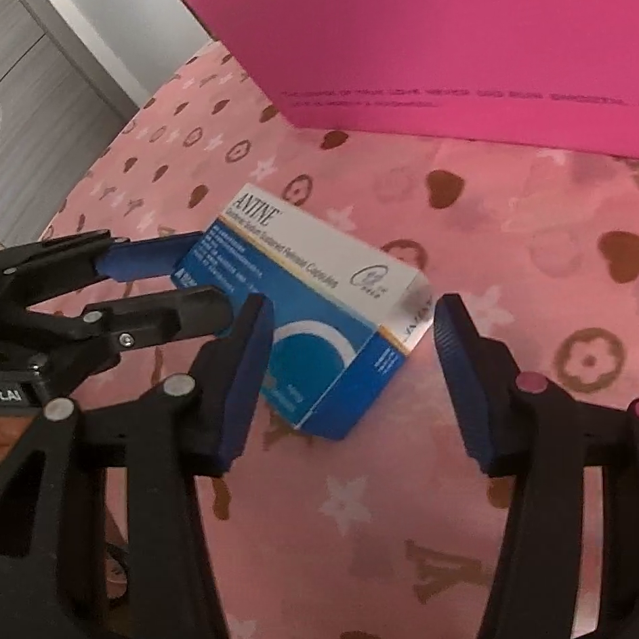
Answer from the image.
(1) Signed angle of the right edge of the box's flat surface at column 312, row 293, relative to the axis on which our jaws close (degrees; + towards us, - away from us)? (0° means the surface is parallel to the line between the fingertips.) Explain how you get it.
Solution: Normal (right, down, forward): [-0.51, -0.38, -0.77]
Line between the fingertips: [1.00, 0.01, -0.07]
Result: 28
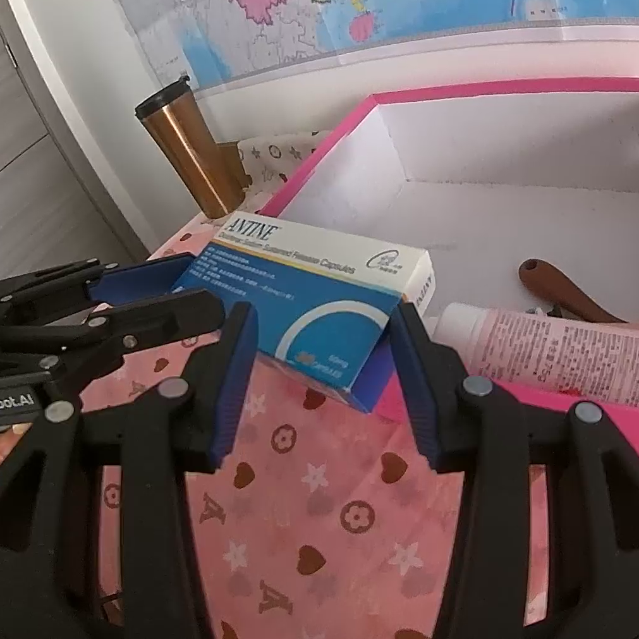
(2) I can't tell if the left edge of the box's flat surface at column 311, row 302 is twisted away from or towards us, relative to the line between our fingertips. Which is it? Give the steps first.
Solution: Normal (right, down, forward): [-0.37, -0.50, -0.78]
Line between the fingertips: [1.00, 0.00, 0.00]
Result: Away.
